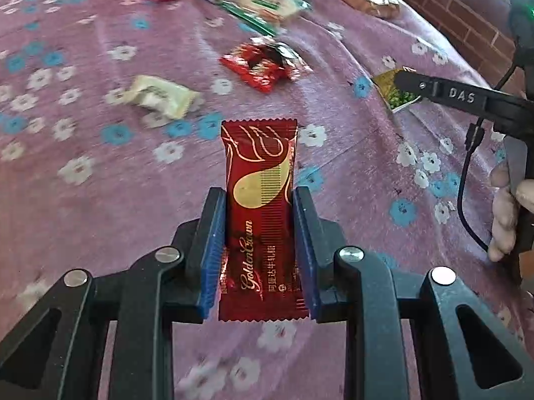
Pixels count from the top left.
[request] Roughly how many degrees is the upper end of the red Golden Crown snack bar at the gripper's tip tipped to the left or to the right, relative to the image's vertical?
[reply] Left by 1 deg
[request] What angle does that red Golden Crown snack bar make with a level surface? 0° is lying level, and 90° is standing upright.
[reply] 14 deg
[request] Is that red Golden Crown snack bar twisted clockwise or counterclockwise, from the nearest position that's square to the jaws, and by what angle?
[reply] CCW by 1 deg
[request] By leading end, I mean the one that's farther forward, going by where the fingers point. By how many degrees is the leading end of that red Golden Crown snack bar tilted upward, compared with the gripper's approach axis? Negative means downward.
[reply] 46
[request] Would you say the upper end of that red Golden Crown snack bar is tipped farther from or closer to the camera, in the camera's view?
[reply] Farther
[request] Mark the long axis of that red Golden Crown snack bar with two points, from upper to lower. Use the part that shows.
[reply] (258, 119) and (261, 321)
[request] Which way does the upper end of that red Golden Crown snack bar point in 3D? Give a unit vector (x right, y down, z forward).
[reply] [-0.03, -0.97, 0.23]
